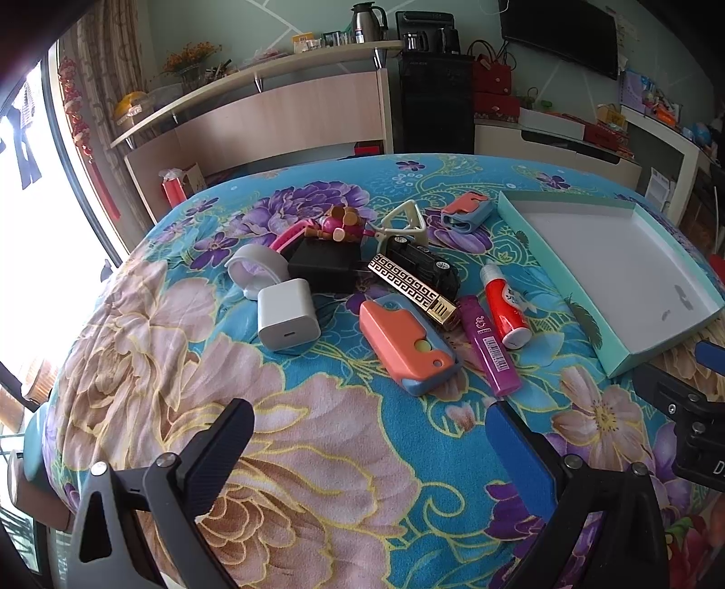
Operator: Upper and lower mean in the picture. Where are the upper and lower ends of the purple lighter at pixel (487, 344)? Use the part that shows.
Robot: (462, 296) and (510, 394)
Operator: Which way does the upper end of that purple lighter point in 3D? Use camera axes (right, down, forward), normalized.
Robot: [-0.14, -0.67, 0.73]
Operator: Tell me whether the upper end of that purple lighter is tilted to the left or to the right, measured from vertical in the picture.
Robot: left
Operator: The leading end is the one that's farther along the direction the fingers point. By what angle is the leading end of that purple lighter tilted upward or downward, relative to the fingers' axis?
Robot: 33 degrees up
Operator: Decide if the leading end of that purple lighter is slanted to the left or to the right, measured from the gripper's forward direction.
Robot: left
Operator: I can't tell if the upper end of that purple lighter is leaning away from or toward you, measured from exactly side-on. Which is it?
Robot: away
